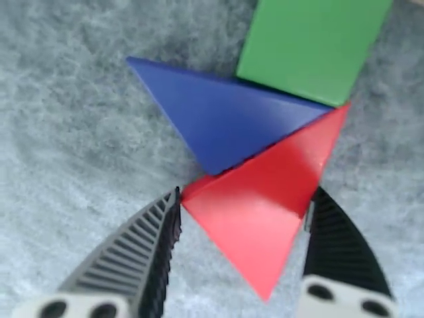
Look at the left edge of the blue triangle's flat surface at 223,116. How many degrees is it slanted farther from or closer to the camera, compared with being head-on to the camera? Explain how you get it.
Normal (right, down, forward): [0.00, 0.47, -0.88]
Result: 2 degrees closer
